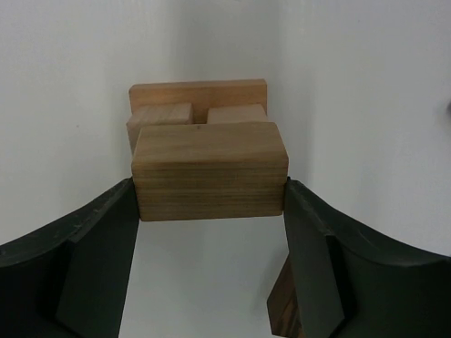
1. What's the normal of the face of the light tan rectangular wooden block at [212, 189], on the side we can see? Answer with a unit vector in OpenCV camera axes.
[0.06, 0.55, -0.83]
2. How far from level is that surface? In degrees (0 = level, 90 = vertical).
8°
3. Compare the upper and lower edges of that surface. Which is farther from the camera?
Lower
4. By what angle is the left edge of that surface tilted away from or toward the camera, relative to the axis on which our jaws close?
Toward by 3°
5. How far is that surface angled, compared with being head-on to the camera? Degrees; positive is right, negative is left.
2
